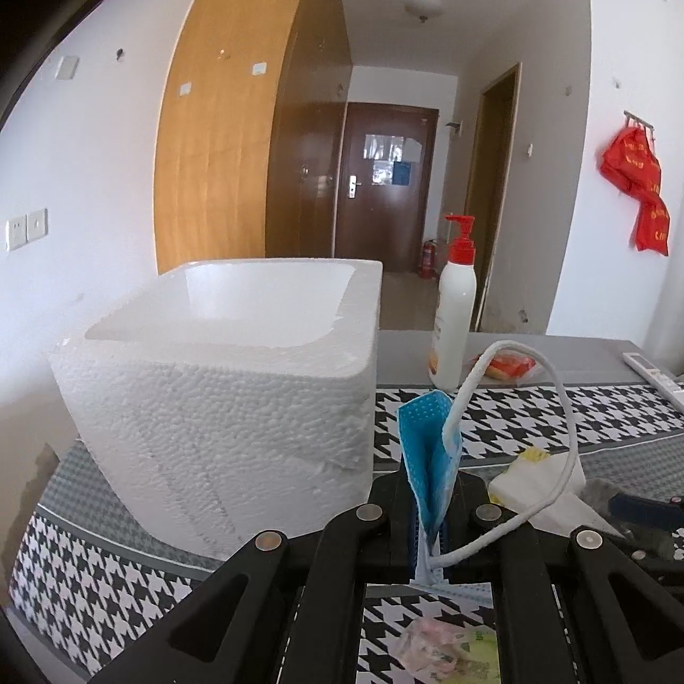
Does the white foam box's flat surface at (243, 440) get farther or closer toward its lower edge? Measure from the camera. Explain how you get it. Normal (right, down, forward): x=-0.12, y=0.44, z=-0.89
Result: Farther.
